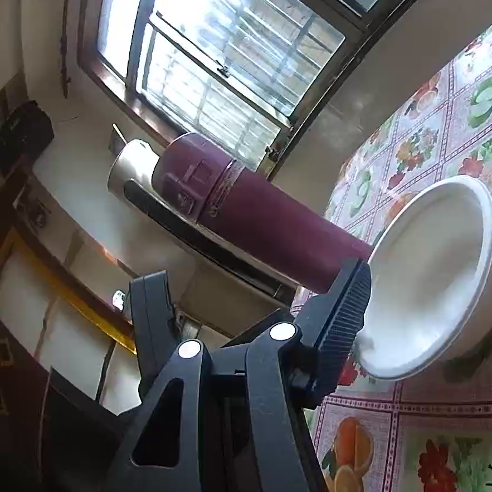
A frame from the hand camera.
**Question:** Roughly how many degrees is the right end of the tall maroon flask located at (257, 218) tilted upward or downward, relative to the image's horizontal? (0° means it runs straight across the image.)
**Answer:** down by 33°

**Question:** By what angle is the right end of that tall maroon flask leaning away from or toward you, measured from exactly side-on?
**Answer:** away by 5°

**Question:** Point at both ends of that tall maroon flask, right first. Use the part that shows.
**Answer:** (358, 278) and (164, 150)

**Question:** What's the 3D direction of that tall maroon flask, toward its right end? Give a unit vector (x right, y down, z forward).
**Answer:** (0.87, 0.49, 0.08)

